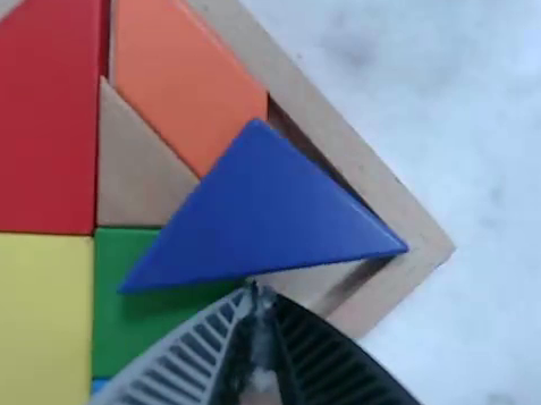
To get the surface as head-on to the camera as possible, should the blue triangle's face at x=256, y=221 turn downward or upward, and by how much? turn it down by 1 degree
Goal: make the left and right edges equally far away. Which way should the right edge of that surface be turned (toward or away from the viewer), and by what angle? turn it toward the viewer by 2 degrees
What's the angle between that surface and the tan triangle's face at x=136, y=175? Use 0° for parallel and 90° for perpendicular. 6 degrees
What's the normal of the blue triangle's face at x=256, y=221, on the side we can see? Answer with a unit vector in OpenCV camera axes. x=0.05, y=-0.05, z=-1.00
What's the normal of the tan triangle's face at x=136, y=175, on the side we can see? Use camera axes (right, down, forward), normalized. x=0.01, y=0.04, z=-1.00
